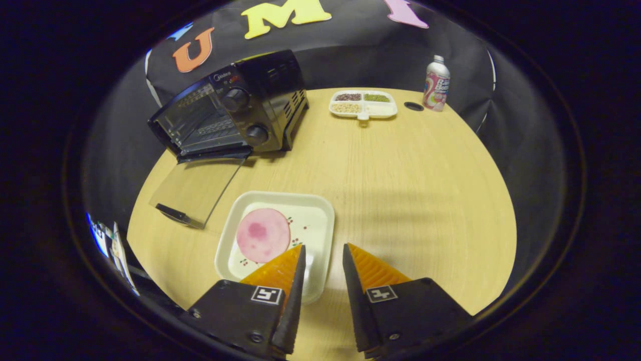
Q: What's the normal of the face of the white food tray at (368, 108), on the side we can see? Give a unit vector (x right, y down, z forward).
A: (-0.20, -0.56, -0.81)
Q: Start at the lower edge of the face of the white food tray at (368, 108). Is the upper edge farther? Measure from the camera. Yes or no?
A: Yes
